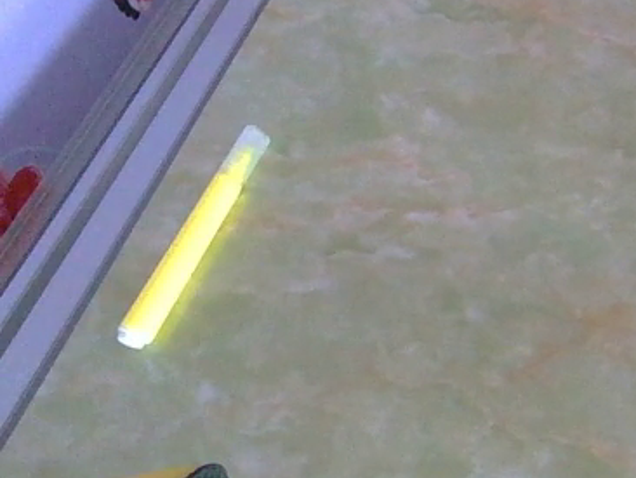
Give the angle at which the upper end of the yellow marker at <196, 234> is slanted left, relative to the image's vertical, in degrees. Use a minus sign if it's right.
-32
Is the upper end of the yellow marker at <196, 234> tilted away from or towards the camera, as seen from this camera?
Away from the camera
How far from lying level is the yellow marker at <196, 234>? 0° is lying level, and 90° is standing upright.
0 degrees
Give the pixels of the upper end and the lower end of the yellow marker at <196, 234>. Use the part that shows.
<261, 130> and <127, 345>
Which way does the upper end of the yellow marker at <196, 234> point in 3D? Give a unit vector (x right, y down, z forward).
(0.40, -0.83, 0.39)
